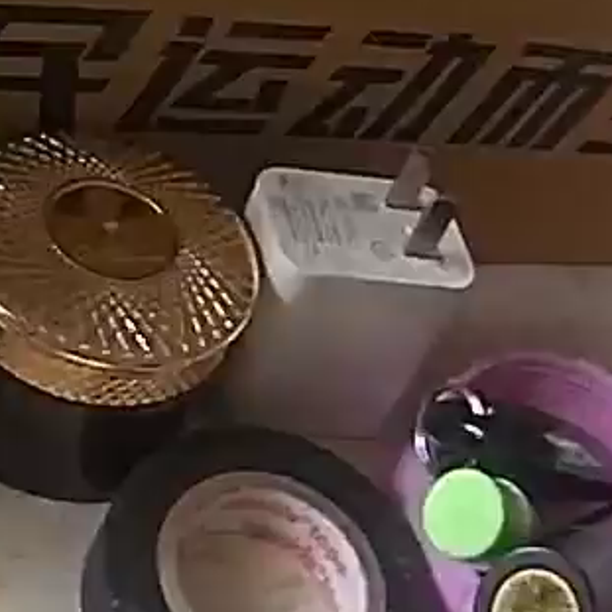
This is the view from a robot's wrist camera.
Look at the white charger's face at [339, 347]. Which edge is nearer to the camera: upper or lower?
The upper edge

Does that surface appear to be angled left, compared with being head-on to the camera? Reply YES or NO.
NO

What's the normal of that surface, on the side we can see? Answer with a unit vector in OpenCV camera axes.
[0.25, 0.74, -0.63]

